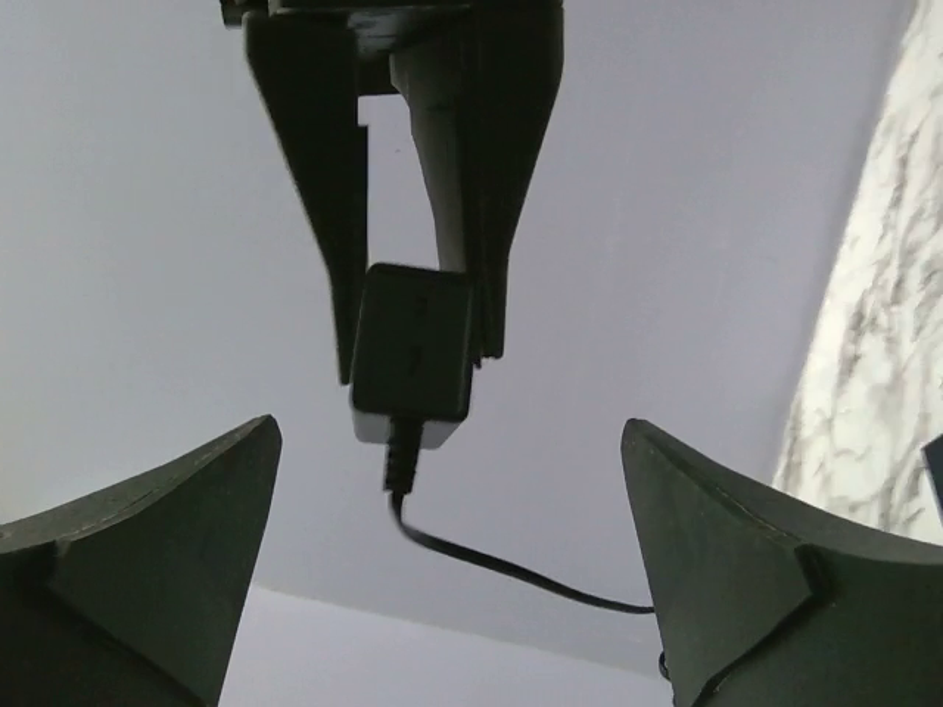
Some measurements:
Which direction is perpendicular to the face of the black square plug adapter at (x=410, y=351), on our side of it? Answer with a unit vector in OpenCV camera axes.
[0.07, -0.19, -0.98]
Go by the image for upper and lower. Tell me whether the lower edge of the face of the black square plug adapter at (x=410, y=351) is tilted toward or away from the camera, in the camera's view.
Toward the camera
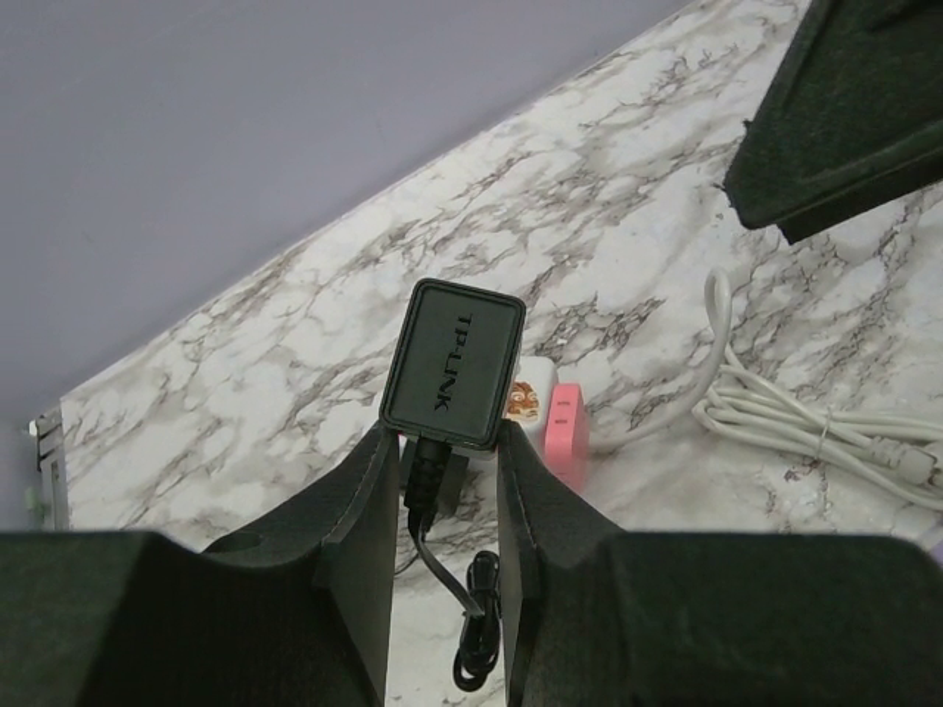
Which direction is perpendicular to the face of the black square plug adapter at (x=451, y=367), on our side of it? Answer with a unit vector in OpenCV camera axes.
[-0.03, -0.29, -0.96]
